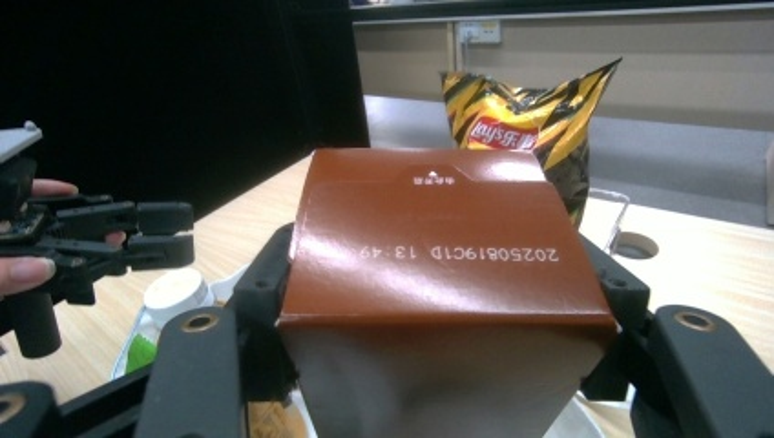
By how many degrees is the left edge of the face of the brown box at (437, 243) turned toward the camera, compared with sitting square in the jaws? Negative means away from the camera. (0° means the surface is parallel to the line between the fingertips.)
0
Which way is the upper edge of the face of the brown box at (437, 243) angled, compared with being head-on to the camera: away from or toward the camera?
Away.
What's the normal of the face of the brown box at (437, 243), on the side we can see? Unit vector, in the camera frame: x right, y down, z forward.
[0.00, -0.72, -0.70]
